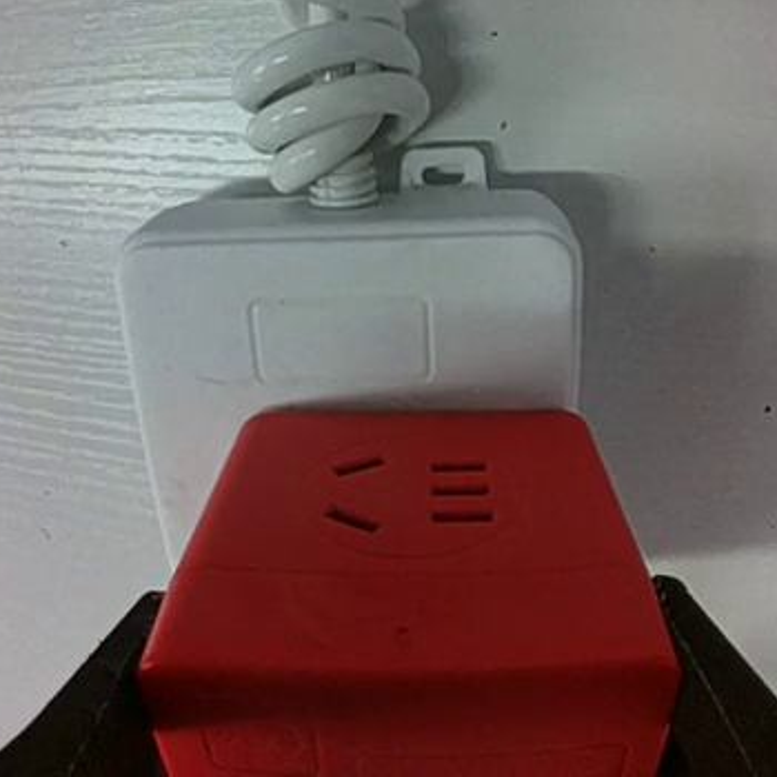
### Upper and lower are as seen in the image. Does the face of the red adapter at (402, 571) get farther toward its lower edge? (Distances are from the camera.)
No.

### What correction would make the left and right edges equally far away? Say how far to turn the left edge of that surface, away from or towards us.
Turn it 1° towards us.

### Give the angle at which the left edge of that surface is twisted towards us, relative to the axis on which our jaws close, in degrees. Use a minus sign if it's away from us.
0

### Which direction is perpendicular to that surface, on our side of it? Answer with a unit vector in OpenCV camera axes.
x=-0.02, y=-0.89, z=-0.45

